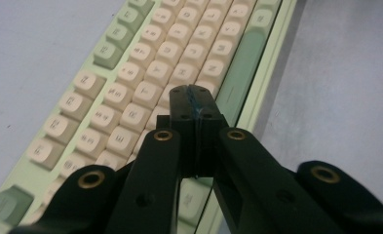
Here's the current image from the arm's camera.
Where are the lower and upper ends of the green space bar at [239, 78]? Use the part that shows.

[222, 122] and [258, 28]

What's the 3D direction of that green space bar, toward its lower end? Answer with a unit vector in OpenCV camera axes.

x=-0.38, y=0.86, z=-0.33

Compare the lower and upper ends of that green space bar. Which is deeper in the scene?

Upper

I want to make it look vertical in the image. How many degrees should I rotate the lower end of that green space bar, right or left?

Turn it 21° right

